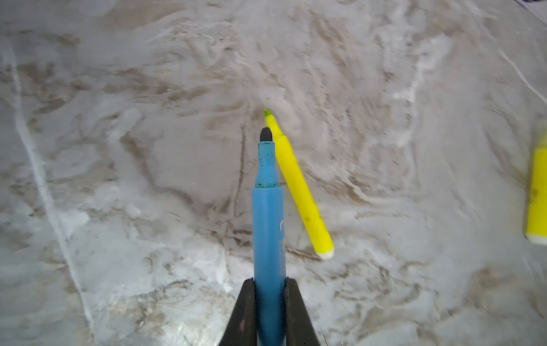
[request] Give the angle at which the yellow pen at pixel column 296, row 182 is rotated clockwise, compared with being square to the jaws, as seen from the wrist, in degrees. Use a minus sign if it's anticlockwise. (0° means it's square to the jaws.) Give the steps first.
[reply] Ends: upper column 267, row 108; lower column 327, row 259
Axis, lower to upper (right, down, forward): [-0.39, -0.92, 0.09]
Fingers: [-0.01, -0.41, 0.91]
Result: -26
